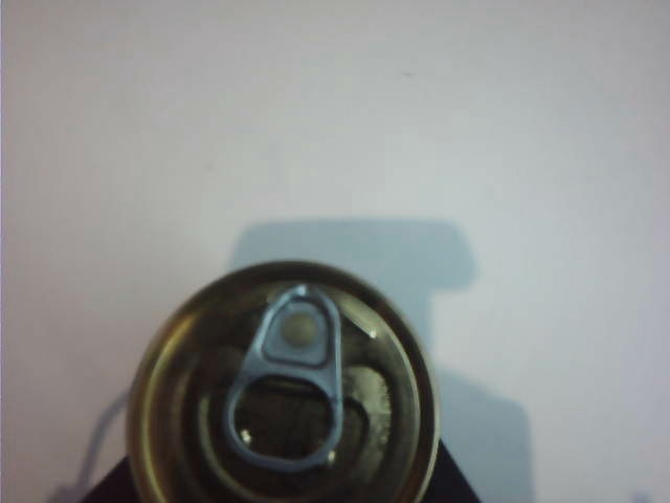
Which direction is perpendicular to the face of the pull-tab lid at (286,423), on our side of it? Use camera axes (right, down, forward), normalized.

[-0.05, -0.29, -0.96]

